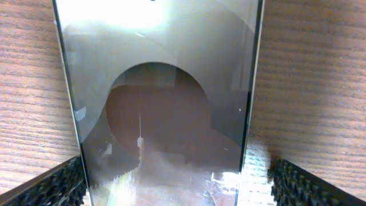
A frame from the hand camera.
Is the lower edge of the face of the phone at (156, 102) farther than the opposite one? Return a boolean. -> true
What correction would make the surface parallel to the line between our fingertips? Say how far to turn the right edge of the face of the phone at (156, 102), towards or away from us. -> turn it 1° away from us
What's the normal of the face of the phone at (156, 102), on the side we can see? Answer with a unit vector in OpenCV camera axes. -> [-0.03, 0.32, -0.95]
